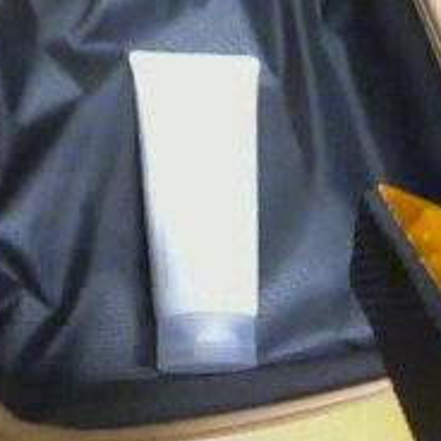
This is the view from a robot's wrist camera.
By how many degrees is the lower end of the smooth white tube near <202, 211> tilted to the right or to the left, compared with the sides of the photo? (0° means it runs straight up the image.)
1° right
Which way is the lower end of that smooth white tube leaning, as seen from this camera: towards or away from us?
towards
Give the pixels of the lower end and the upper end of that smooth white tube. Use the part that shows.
<206, 371> and <198, 49>
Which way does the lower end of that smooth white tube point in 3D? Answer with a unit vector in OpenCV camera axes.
(0.03, 0.95, -0.32)
